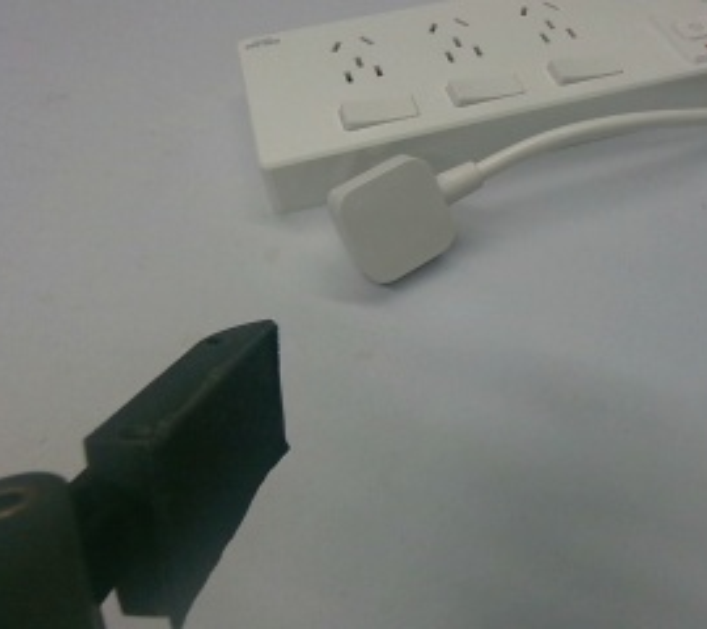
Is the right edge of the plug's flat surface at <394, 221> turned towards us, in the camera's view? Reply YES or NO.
NO
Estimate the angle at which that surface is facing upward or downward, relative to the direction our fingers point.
Down by 5°.
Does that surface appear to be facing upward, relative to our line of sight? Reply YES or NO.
NO
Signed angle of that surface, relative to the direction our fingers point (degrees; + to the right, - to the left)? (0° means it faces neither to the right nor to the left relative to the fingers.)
25
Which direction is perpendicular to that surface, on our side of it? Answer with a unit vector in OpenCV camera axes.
[0.27, 0.35, -0.90]
